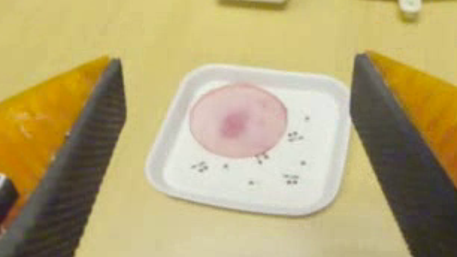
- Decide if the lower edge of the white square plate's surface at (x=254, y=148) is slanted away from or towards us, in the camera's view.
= towards
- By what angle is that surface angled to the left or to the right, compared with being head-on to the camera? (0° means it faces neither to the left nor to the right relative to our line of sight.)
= 5° left
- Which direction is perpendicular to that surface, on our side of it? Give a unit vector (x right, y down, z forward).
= x=-0.12, y=-0.44, z=-0.89
